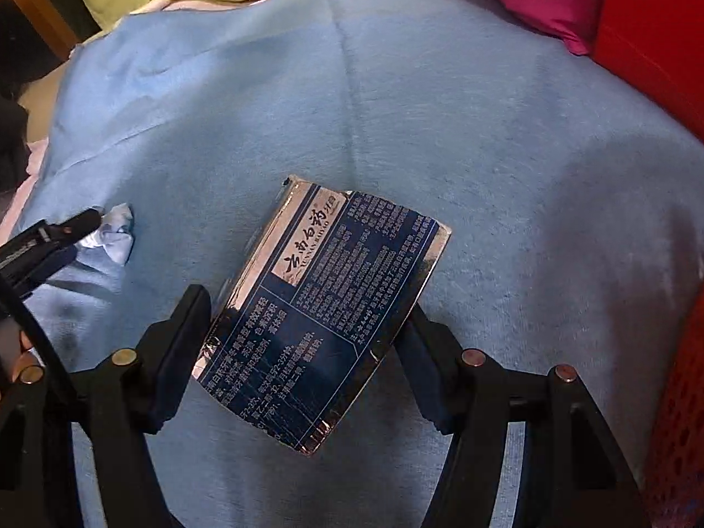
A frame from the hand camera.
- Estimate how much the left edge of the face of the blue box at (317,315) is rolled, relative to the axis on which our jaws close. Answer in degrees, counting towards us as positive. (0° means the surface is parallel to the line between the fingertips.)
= -13
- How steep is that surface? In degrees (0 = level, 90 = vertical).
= 19 degrees
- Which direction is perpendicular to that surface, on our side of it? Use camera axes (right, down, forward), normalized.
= (-0.07, -0.12, -0.99)
